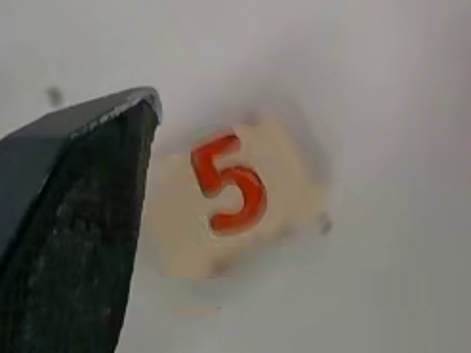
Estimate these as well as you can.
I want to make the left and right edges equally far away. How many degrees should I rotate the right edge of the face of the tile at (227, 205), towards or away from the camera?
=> turn it towards the camera by 3 degrees
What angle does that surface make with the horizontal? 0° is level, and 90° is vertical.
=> 2 degrees
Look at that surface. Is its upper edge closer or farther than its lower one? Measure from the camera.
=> farther
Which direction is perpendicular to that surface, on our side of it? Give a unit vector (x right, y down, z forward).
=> x=0.06, y=-0.28, z=-0.96
